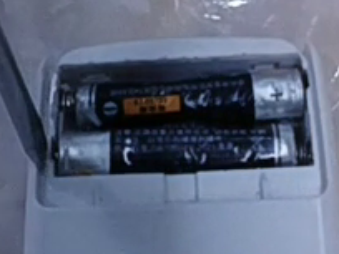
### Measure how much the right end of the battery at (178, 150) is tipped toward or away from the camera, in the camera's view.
2° toward.

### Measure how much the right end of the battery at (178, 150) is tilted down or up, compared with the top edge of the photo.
2° up.

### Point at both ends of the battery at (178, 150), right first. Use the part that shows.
(299, 145) and (56, 154)

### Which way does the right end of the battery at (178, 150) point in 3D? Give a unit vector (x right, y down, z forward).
(1.00, -0.04, -0.04)

